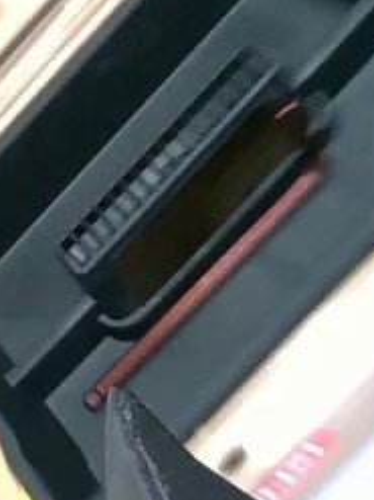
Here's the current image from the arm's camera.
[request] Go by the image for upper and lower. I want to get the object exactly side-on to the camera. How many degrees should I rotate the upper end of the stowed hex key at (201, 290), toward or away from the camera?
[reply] turn it 4° toward the camera
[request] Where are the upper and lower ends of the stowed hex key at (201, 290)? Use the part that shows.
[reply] (322, 168) and (87, 405)
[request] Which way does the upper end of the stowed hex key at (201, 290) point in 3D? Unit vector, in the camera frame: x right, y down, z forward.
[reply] [0.70, -0.71, 0.08]
